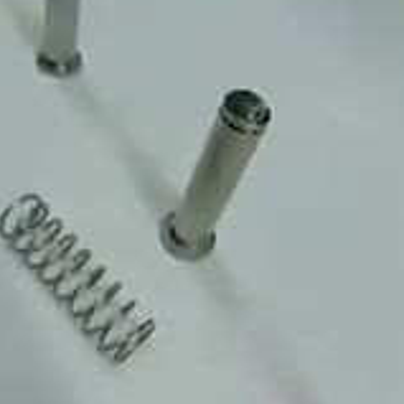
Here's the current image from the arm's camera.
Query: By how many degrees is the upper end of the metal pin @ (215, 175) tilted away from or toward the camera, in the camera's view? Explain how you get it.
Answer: Ends: upper (253, 93); lower (176, 257)
Axis, lower to upper (right, down, forward): x=0.27, y=-0.55, z=-0.79
Result: 51 deg toward.
